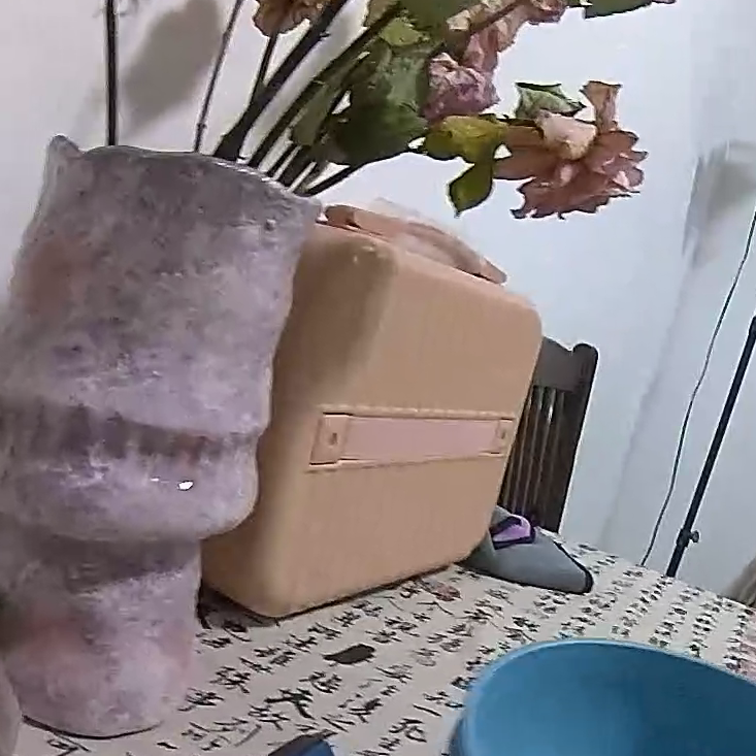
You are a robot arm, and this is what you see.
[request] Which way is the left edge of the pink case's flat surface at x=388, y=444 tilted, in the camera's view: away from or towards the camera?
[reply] Towards.
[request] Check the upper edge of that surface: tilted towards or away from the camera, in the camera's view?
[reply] Towards.
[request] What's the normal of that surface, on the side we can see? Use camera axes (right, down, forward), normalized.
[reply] [0.79, 0.27, -0.55]
